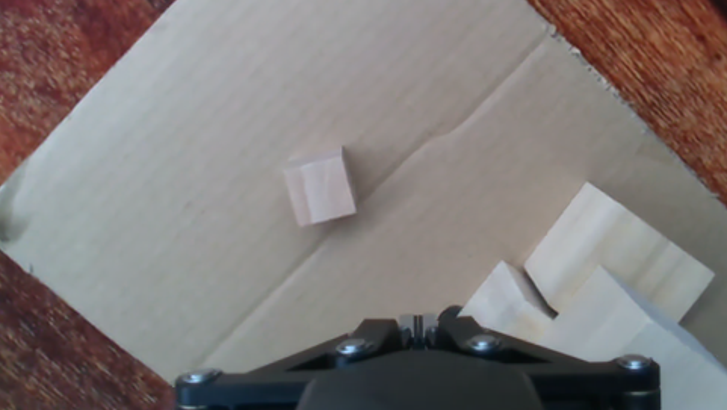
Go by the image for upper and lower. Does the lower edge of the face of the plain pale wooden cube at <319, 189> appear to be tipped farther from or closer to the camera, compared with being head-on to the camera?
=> Farther
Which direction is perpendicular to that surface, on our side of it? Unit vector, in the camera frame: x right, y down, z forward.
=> x=-0.01, y=0.25, z=-0.97
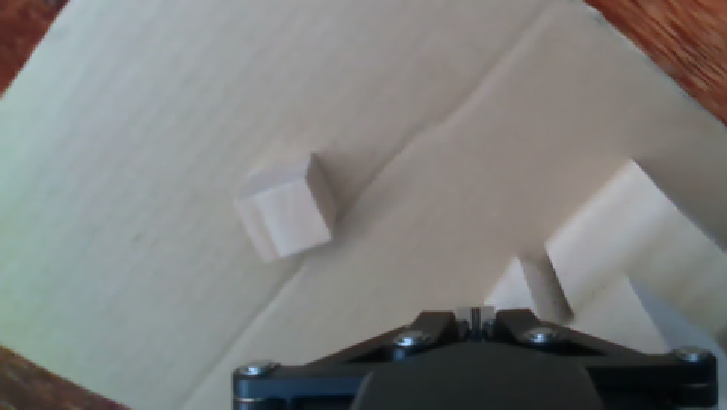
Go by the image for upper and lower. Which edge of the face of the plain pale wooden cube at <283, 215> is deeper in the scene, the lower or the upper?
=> Lower
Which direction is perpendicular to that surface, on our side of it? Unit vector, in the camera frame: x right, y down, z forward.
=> x=-0.06, y=0.42, z=-0.90
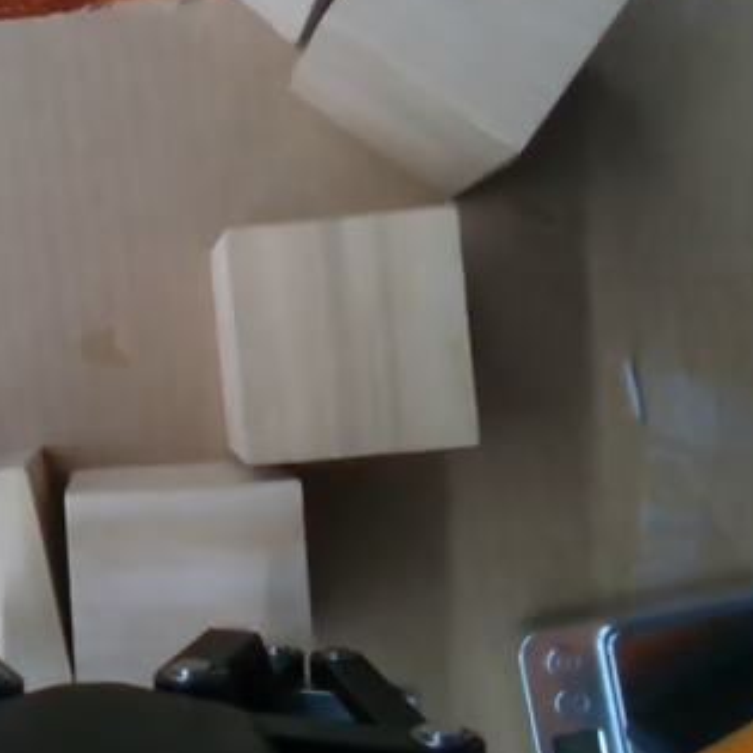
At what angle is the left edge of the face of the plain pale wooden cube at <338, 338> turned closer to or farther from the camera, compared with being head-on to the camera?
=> Closer by 10°
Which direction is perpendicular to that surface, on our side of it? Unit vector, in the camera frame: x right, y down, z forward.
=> x=0.21, y=0.02, z=-0.98
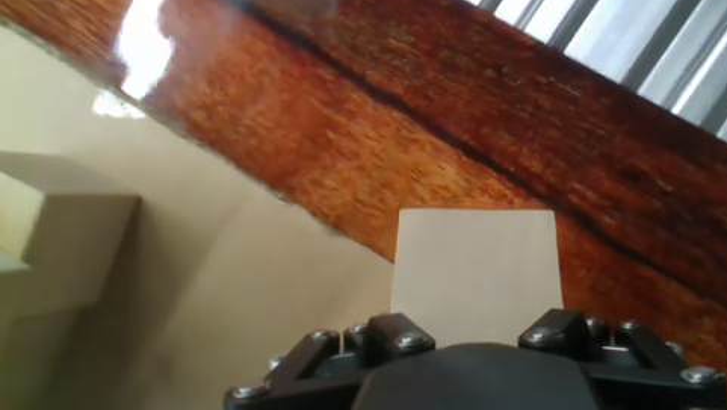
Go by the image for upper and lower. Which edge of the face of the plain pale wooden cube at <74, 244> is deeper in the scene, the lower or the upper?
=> Lower
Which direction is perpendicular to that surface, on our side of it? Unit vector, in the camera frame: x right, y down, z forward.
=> x=0.87, y=0.37, z=-0.32
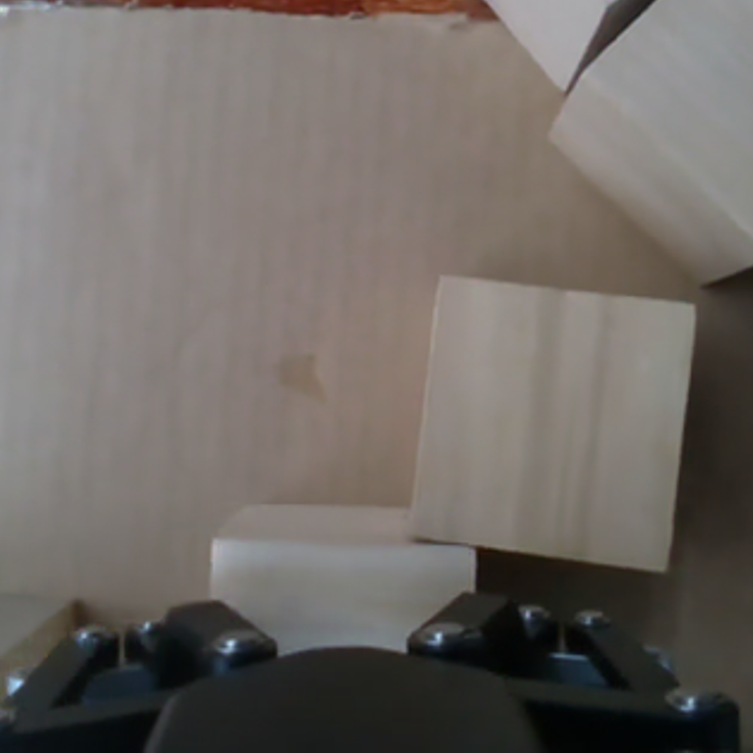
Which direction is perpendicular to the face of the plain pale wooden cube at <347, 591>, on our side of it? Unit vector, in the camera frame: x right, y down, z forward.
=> x=-0.02, y=-0.13, z=-0.99
